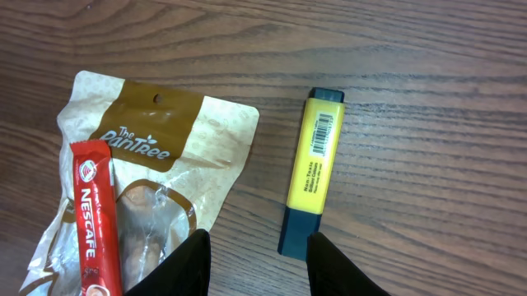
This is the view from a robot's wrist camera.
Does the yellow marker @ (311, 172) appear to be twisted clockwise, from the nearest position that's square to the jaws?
yes

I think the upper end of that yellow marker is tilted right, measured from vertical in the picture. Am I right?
yes

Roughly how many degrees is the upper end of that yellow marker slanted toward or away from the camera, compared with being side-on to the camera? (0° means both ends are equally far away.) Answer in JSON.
{"direction": "toward", "degrees": 6}

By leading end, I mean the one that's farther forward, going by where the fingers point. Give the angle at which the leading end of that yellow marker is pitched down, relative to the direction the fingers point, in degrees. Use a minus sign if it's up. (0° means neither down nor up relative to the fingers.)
-68

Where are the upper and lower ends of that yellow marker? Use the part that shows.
(330, 89) and (292, 257)

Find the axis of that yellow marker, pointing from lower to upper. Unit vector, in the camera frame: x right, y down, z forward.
[0.21, -0.98, -0.05]

